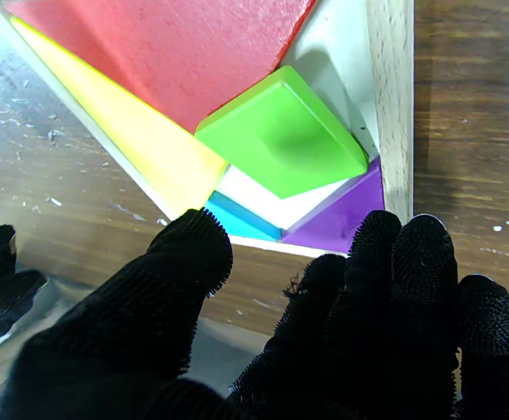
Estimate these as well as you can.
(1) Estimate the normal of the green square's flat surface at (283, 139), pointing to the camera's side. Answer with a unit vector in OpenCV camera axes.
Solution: x=-0.36, y=0.79, z=-0.49
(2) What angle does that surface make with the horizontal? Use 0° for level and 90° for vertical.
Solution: 4°
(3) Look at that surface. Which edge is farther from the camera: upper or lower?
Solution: Lower
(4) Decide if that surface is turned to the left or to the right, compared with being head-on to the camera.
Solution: Left
